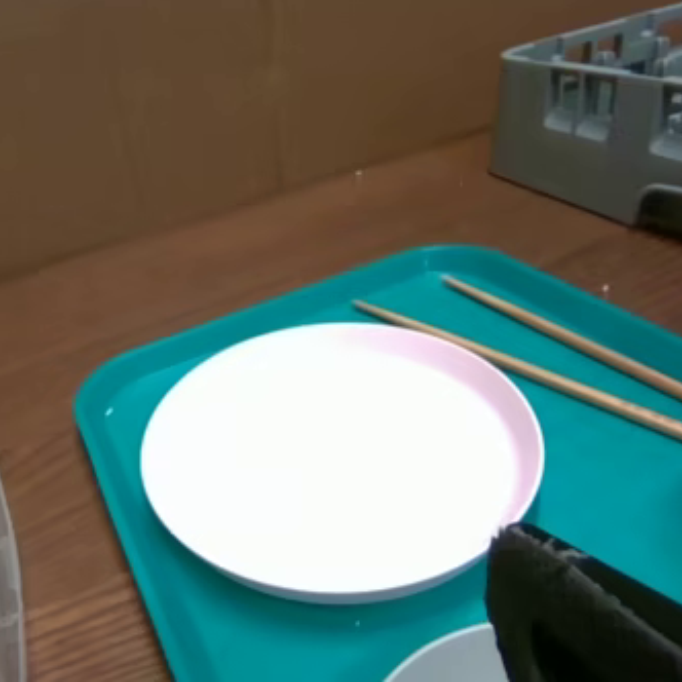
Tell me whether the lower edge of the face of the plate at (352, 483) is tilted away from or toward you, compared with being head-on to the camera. toward
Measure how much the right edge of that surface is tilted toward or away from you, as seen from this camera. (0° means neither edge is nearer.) toward by 3°
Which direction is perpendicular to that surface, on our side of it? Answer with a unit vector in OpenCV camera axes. x=-0.07, y=-0.83, z=-0.55
